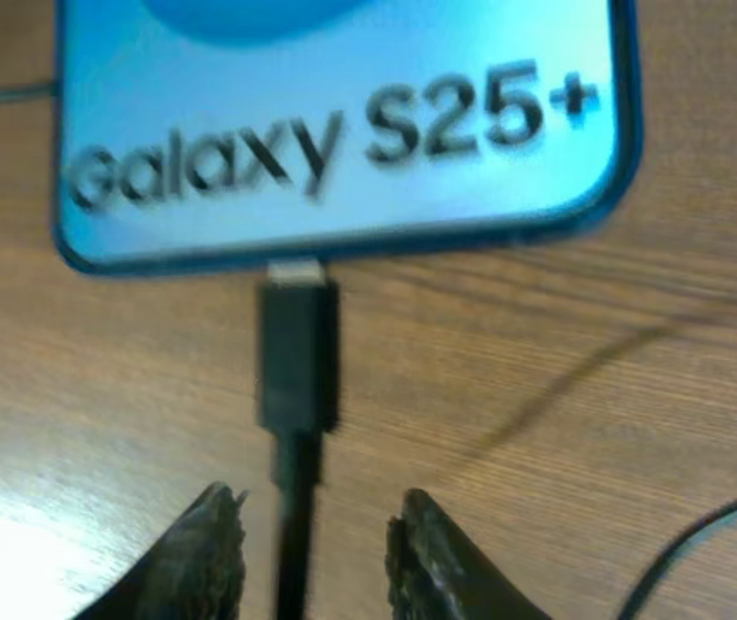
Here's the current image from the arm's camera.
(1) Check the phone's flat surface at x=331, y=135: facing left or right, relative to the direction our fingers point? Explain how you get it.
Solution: Normal (right, down, forward): x=-0.28, y=-0.06, z=-0.96
Fingers: x=-0.07, y=-0.42, z=0.91
Result: Left
